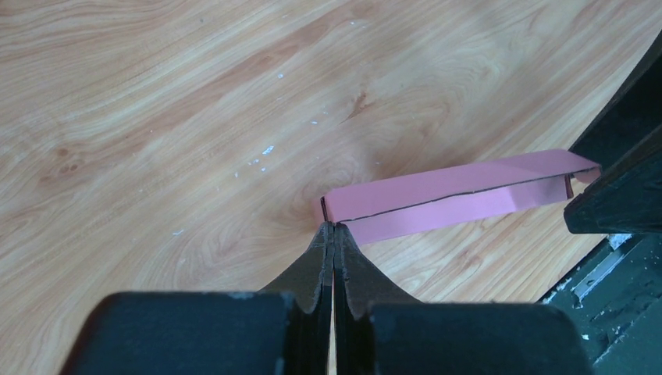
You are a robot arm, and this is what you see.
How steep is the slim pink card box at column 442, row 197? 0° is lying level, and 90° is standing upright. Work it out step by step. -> Ends: right column 599, row 167; left column 316, row 221
Axis, left to right (right, down, forward): x=0.97, y=-0.17, z=0.16
Up: x=0.17, y=-0.09, z=-0.98
Result: 1 deg
